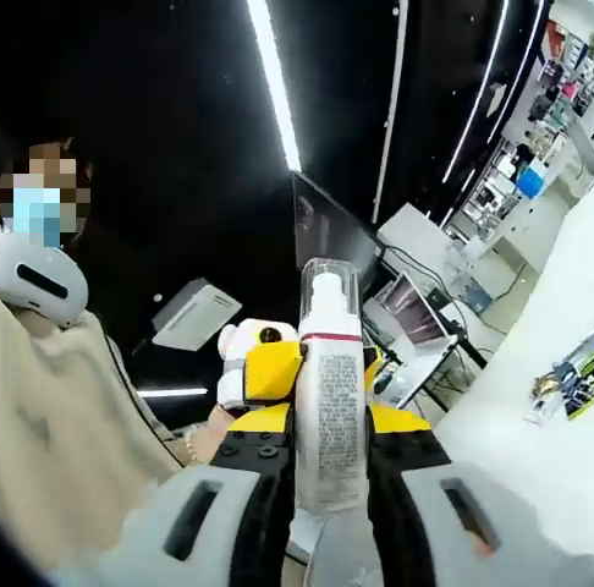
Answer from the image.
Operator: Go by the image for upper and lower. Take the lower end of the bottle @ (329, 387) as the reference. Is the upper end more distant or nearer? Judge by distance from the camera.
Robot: more distant
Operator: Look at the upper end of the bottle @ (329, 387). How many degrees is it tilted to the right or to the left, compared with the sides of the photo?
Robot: 0°
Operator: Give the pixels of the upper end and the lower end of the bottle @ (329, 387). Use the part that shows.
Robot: (330, 258) and (329, 514)
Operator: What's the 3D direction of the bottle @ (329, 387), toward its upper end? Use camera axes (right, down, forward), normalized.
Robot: (0.07, -0.87, 0.48)
